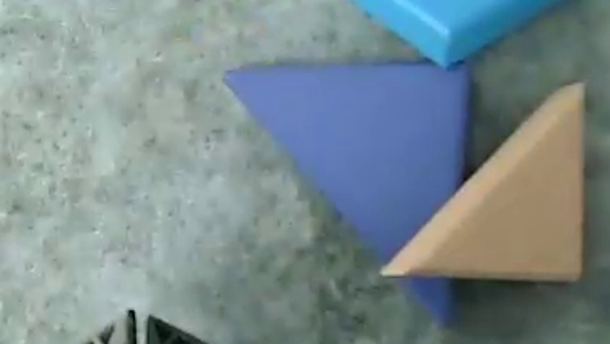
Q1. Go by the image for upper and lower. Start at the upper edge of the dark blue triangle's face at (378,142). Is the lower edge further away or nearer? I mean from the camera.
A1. Nearer.

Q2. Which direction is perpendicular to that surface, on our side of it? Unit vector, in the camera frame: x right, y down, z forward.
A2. [-0.16, -0.15, -0.98]

